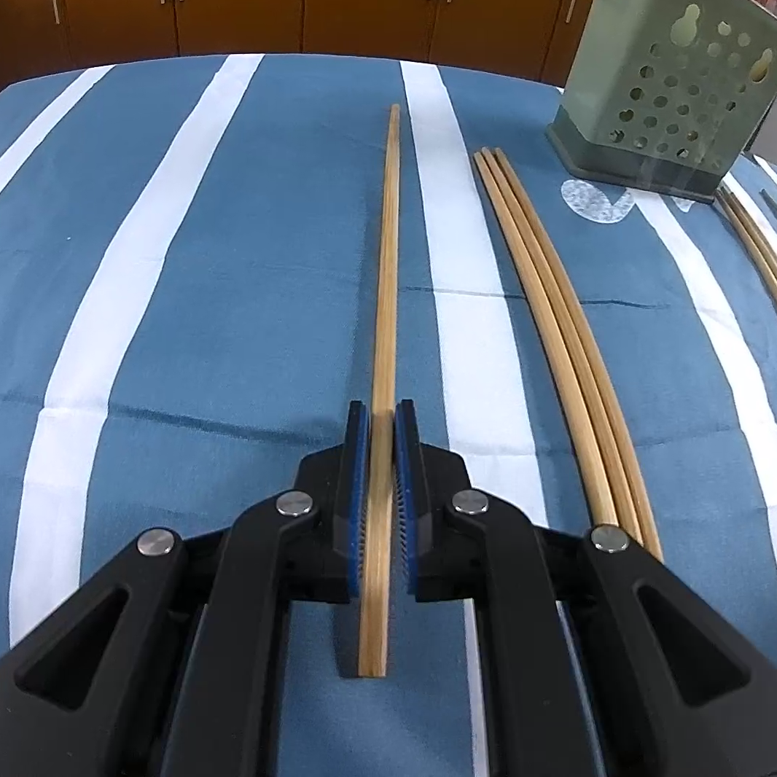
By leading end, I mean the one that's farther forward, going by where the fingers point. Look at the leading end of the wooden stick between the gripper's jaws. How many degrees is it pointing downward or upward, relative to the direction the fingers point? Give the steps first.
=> Ends: upper (393,104); lower (371,677)
Axis, lower to upper (right, down, forward): x=0.03, y=-0.88, z=0.48
Fingers: x=-0.03, y=-0.44, z=0.90
Result: Up by 35°.
